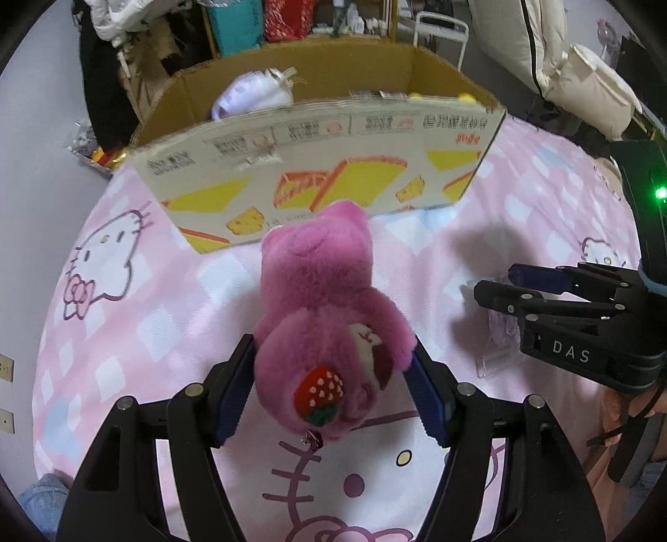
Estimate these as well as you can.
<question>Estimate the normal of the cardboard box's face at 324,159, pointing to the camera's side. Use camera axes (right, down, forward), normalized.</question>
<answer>(0.26, 0.88, -0.39)</answer>
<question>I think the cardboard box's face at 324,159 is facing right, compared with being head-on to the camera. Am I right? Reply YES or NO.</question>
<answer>YES</answer>
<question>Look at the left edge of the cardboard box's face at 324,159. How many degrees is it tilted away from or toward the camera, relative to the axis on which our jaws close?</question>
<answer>toward by 15 deg</answer>
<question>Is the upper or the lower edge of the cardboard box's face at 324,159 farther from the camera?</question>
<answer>lower</answer>
